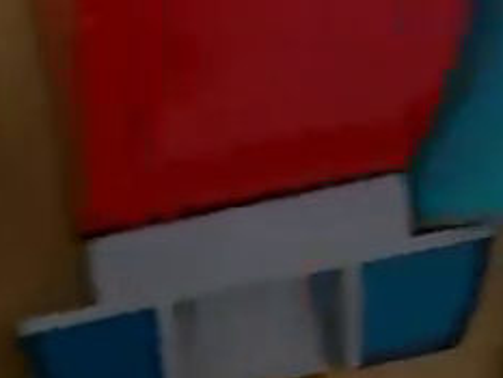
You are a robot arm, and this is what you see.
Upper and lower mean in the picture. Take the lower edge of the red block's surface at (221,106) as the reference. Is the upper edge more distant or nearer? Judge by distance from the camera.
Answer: nearer
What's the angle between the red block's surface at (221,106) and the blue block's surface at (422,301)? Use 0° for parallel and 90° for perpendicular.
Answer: 11°
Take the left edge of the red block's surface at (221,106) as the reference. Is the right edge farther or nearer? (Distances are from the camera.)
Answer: farther
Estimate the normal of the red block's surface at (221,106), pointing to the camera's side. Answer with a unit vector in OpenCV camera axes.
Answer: (0.27, 0.23, -0.93)
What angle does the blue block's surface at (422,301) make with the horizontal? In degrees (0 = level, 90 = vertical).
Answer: 8°
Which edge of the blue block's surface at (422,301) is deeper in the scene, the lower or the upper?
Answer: lower
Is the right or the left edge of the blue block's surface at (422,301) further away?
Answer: right
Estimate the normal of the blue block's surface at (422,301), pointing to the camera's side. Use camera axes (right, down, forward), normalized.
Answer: (0.38, 0.07, -0.92)
